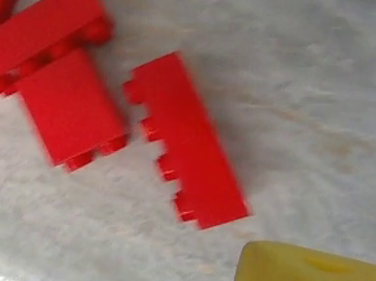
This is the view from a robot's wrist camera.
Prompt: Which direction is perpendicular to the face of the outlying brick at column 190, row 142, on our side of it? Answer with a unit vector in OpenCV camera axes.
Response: (-0.02, 0.05, -1.00)

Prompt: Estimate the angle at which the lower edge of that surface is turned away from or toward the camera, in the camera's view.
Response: 3° away

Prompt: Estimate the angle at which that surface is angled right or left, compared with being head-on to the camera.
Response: 1° left

